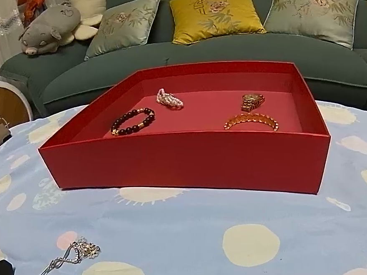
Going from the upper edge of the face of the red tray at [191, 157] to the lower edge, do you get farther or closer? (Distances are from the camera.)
Farther
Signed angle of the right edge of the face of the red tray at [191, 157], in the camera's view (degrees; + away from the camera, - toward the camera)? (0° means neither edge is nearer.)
-16
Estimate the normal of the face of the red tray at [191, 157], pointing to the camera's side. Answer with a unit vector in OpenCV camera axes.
x=-0.25, y=0.50, z=-0.83
